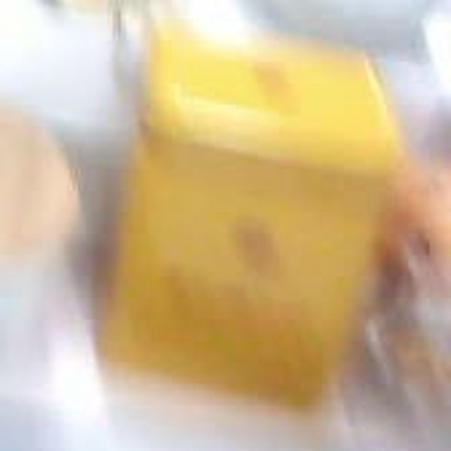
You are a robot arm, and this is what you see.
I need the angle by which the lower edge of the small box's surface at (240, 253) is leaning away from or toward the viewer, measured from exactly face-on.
39 degrees away from the viewer

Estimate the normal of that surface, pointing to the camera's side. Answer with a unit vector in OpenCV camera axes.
[0.02, 0.62, -0.79]

